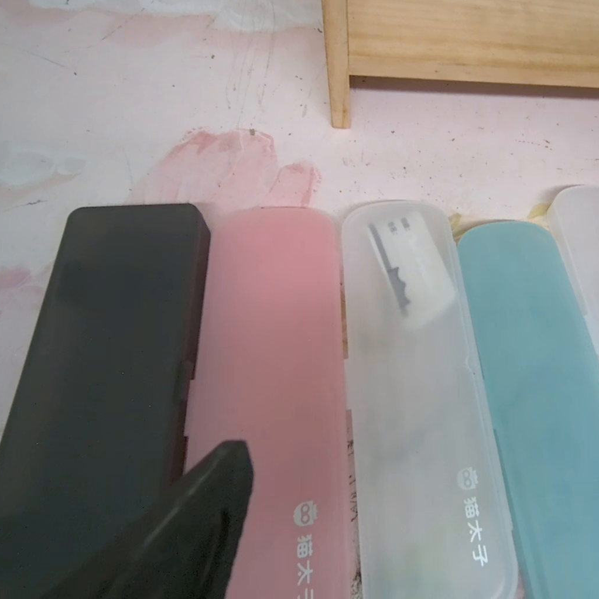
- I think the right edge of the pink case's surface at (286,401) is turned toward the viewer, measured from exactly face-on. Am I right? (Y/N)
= Y
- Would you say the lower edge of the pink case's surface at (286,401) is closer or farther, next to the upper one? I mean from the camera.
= closer
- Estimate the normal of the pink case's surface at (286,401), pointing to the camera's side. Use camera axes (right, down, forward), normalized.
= (-0.14, -0.38, -0.91)
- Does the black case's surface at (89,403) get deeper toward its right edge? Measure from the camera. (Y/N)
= N
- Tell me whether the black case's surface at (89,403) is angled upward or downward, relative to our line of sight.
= upward
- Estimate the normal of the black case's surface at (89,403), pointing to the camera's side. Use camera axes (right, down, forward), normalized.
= (-0.19, -0.33, -0.92)
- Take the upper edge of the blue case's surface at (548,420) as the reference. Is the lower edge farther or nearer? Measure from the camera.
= nearer
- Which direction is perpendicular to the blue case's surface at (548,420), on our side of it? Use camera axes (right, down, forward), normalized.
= (-0.13, -0.39, -0.91)
